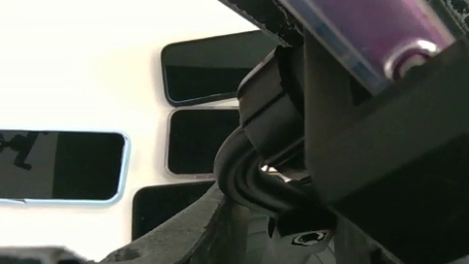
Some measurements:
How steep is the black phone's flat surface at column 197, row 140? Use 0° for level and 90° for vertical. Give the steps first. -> Normal (right, down, forward): [-0.09, -0.34, -0.94]
Up: [-0.08, -0.34, -0.94]
Result: 0 deg
